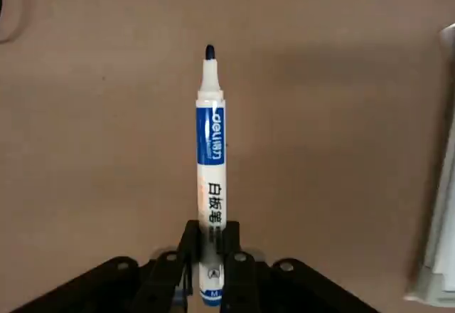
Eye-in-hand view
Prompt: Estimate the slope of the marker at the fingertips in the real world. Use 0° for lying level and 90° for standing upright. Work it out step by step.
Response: Ends: upper (210, 45); lower (212, 305)
Axis, lower to upper (right, down, forward): (0.00, -0.98, -0.17)
Up: (-0.01, 0.32, -0.95)
Result: 9 deg.

